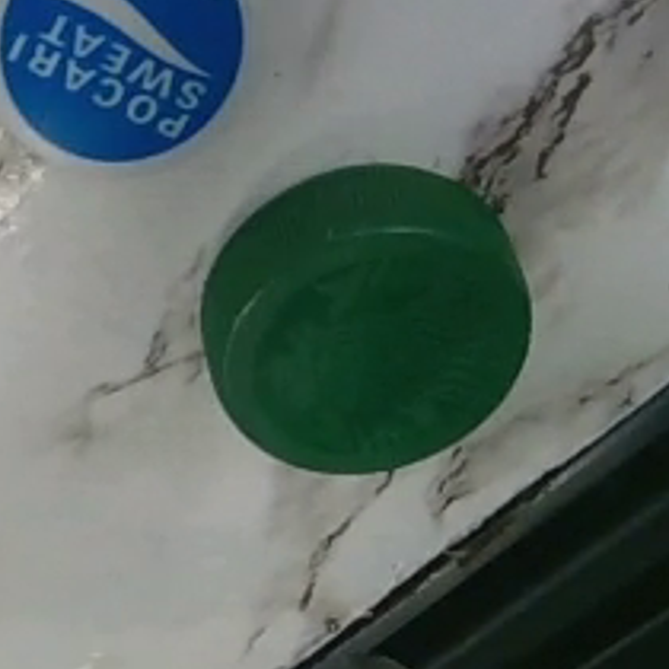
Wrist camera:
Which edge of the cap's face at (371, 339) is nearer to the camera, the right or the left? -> The left edge
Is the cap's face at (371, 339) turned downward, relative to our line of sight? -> Yep
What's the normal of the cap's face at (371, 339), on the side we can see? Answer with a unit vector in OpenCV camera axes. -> x=0.18, y=0.56, z=-0.81
